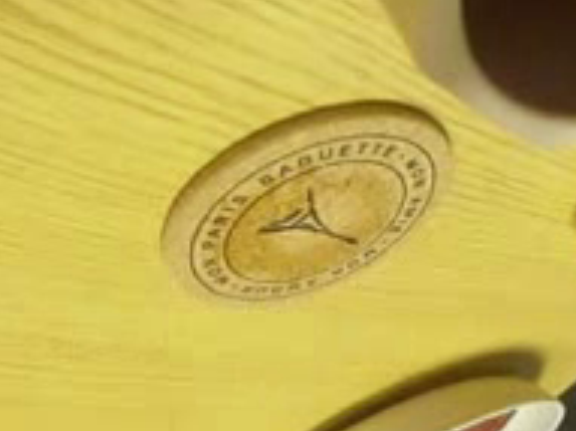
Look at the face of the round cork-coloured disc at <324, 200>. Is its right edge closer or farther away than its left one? Farther away.
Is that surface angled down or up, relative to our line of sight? Down.
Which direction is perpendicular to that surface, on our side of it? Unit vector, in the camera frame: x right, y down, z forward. (0.42, 0.74, -0.52)
